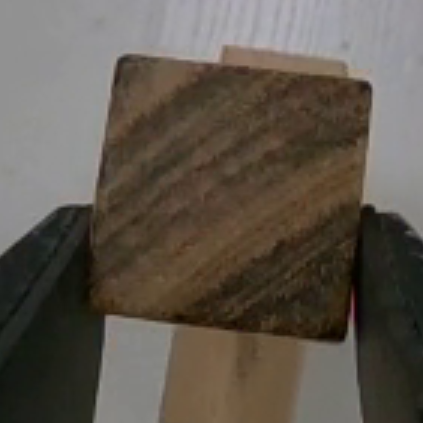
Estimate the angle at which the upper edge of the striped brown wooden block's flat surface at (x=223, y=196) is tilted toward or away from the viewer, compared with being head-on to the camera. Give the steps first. Normal (right, down, forward): [-0.10, -0.09, -0.99]
Result: Away from the viewer by 6°.
